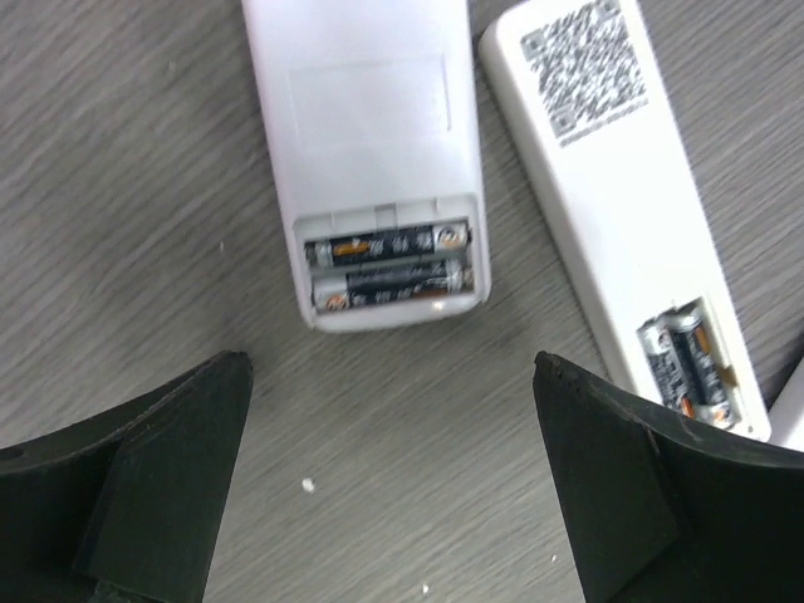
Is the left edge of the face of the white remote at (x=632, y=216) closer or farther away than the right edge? Closer.
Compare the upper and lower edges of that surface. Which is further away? Lower.
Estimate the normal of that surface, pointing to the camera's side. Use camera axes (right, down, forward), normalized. x=0.09, y=0.29, z=-0.95
